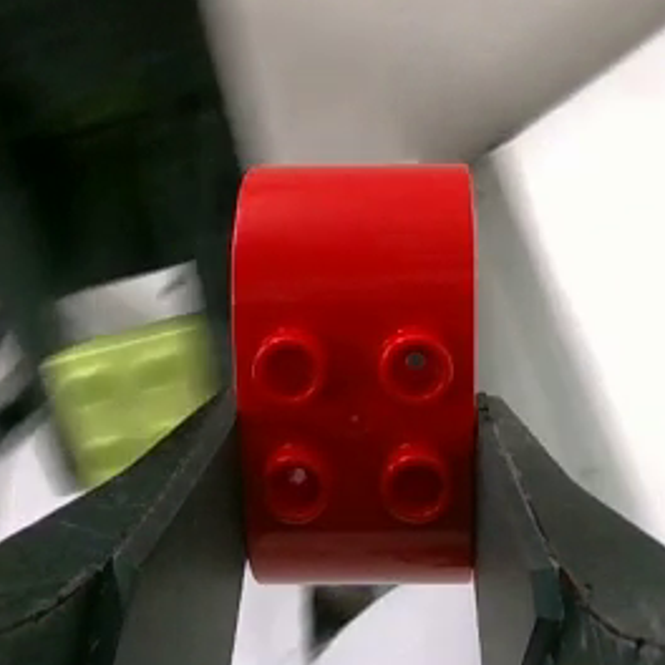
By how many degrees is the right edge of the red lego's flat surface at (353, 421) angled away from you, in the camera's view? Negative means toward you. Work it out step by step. Normal (right, down, forward): x=-0.12, y=0.22, z=-0.97
Result: -6
